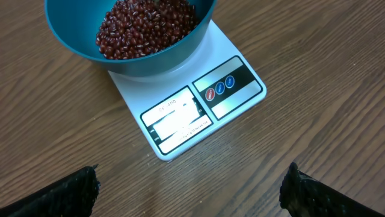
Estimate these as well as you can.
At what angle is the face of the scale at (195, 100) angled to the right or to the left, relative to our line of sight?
1° left.
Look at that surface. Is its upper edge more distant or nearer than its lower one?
More distant.
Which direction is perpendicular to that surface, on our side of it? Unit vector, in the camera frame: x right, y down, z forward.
x=-0.02, y=-0.24, z=-0.97
